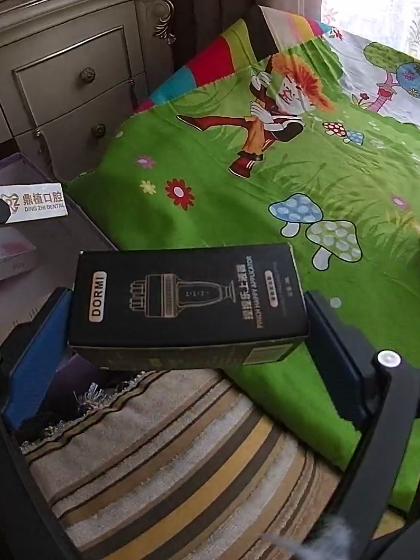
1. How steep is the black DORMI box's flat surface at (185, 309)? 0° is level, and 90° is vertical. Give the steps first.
Normal (right, down, forward): [0.04, -0.48, -0.88]
Up: [0.01, -0.52, -0.85]
Result: 4°
